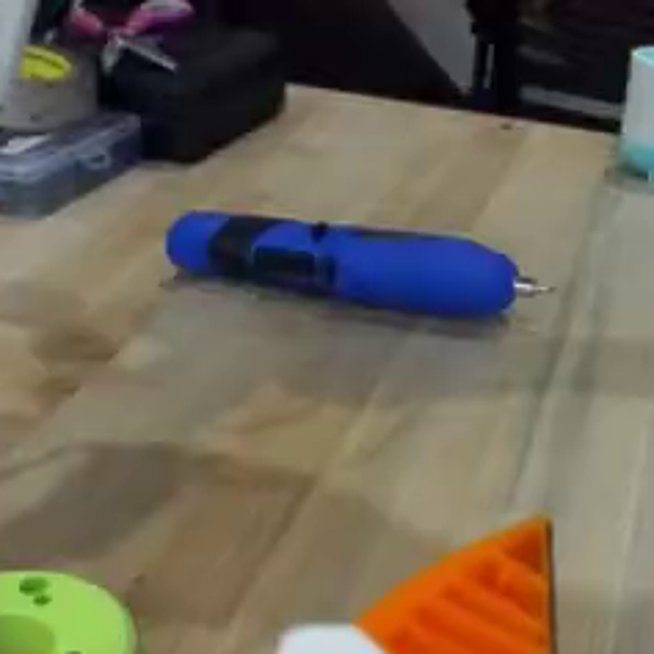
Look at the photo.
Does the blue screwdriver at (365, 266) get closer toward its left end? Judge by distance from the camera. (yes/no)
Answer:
no
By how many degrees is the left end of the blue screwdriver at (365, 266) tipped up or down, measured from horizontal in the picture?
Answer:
up by 8 deg
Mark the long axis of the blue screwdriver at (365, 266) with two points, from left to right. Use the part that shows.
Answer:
(166, 238) and (549, 293)
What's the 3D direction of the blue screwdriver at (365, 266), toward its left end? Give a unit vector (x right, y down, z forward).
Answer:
(-0.95, -0.12, 0.30)
